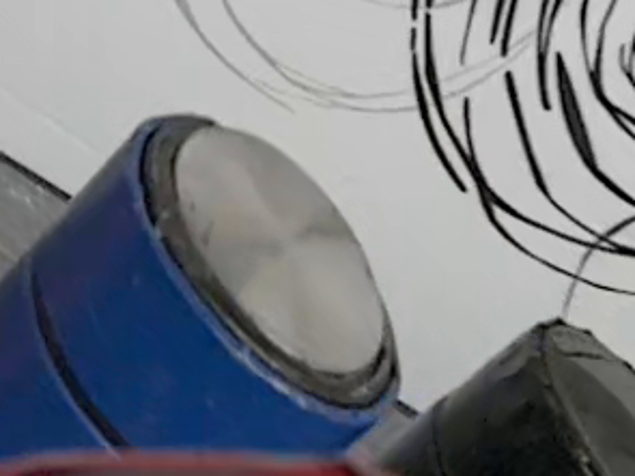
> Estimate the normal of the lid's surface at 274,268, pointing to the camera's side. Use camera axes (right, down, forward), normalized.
(0.69, -0.55, -0.48)
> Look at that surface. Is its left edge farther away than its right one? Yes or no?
no
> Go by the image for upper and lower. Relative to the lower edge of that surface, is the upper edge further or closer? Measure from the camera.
further
